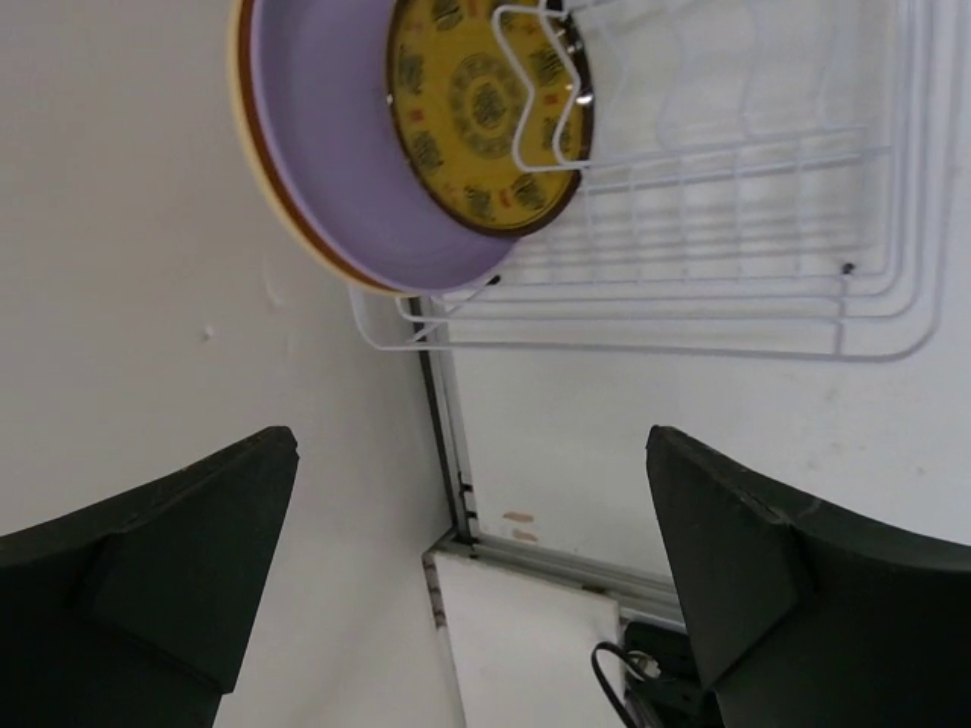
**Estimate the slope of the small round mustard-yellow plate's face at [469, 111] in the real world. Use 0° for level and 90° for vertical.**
74 deg.

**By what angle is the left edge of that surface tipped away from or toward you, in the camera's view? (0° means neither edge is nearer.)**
40 deg toward.

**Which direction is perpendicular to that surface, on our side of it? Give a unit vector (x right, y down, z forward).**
(0.66, 0.14, -0.74)

